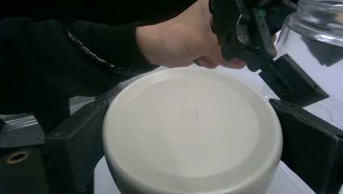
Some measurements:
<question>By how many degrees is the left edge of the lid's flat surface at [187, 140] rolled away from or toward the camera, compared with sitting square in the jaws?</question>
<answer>2° away</answer>
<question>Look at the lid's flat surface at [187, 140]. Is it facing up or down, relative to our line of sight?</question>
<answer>up</answer>
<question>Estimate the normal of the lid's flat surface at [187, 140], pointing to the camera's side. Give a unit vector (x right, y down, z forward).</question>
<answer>x=-0.02, y=-0.70, z=-0.71</answer>
